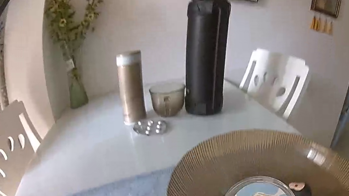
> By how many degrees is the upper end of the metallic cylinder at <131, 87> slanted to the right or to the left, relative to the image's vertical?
left by 6°
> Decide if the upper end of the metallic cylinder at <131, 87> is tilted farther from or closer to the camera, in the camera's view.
closer
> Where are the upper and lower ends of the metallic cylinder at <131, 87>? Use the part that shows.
<128, 51> and <136, 123>
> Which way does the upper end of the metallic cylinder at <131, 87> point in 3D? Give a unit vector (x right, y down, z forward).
(-0.07, -0.94, -0.32)
